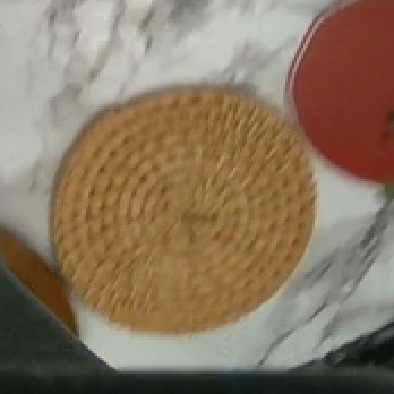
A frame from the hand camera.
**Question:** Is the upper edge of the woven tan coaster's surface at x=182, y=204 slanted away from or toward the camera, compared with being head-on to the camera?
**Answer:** Toward

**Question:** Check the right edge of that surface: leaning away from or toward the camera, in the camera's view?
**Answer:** Away

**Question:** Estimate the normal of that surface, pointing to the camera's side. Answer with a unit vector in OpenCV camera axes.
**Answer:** [0.33, 0.35, -0.88]

